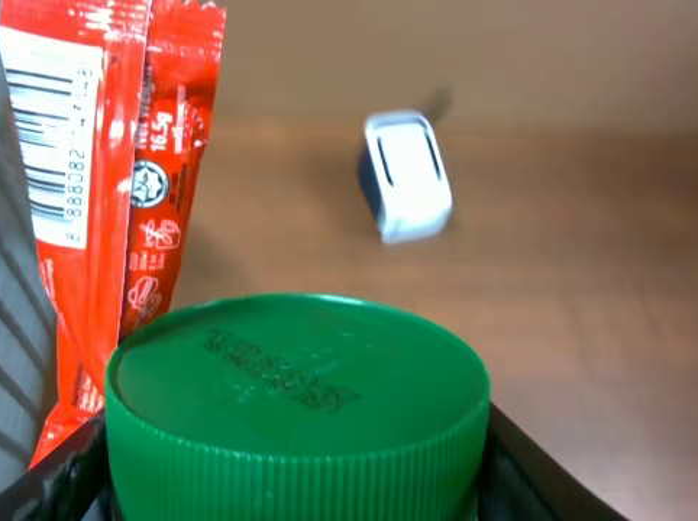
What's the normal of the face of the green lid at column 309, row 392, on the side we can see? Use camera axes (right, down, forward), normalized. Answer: [0.06, -0.97, -0.24]
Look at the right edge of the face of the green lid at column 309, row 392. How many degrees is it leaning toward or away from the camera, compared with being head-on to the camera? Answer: 5 deg away
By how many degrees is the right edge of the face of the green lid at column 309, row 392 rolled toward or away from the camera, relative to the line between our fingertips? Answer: 1 deg away
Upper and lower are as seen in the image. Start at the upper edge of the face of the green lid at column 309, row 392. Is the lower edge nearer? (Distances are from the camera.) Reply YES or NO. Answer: YES
